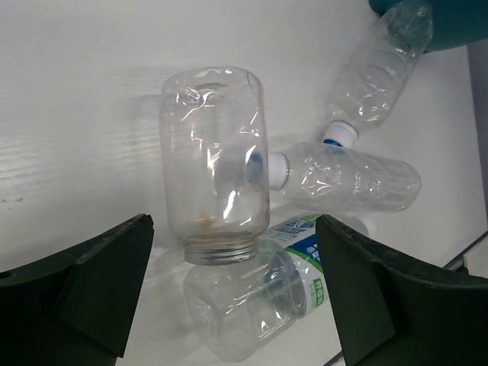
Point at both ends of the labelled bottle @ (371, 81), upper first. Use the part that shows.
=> (421, 0) and (331, 146)
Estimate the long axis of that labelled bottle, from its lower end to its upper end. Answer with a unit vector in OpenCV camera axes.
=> (0.55, -0.80, 0.23)
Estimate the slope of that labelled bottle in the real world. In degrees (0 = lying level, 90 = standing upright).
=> 9°
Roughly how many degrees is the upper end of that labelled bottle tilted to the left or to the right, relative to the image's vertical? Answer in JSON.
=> {"direction": "right", "degrees": 32}
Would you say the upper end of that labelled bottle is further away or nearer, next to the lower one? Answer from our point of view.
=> further away
